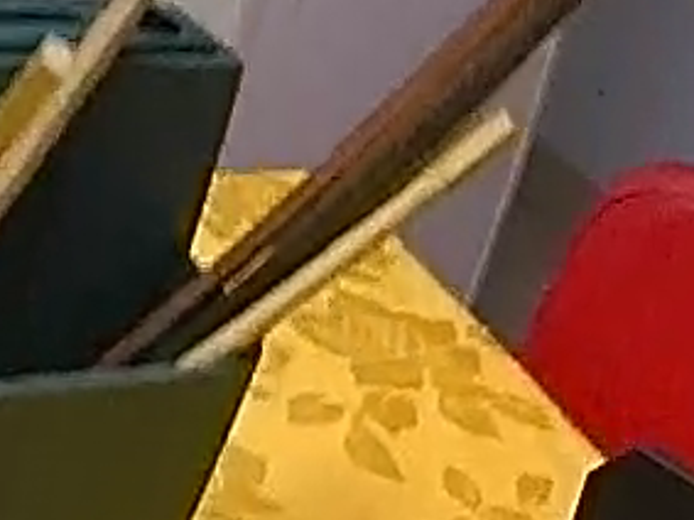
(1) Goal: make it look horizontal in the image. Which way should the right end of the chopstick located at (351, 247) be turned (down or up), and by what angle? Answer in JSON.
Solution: {"turn": "down", "degrees": 38}
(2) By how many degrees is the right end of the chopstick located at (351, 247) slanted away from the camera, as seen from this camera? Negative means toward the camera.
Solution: -9
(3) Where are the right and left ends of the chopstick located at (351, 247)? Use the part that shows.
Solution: (511, 116) and (185, 373)
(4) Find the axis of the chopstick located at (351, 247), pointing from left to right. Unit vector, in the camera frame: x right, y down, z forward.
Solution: (0.81, -0.57, -0.16)
